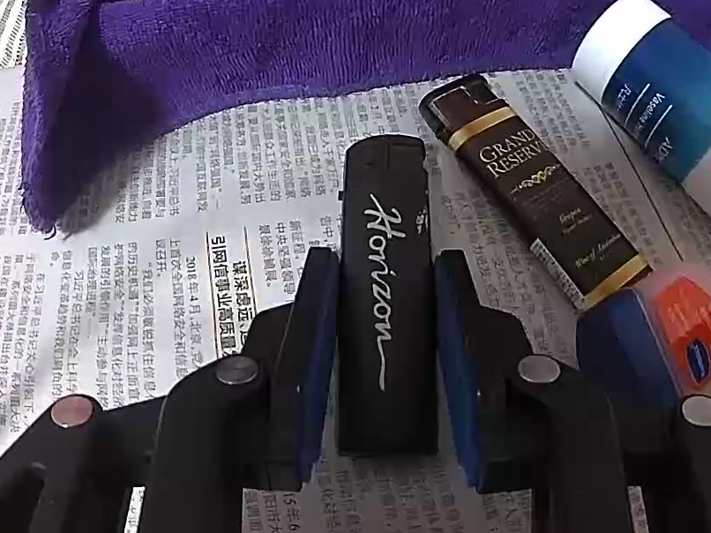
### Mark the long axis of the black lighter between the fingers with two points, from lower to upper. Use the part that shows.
(391, 455) and (381, 135)

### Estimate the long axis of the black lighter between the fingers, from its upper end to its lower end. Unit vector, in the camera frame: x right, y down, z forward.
x=0.00, y=0.95, z=-0.31

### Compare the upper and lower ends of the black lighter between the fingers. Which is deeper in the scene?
the upper end

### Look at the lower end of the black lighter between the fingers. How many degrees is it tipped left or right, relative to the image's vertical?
2 deg right

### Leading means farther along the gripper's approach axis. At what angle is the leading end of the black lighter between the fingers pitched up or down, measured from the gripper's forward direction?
42 deg up

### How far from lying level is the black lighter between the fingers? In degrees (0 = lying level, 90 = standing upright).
7 deg

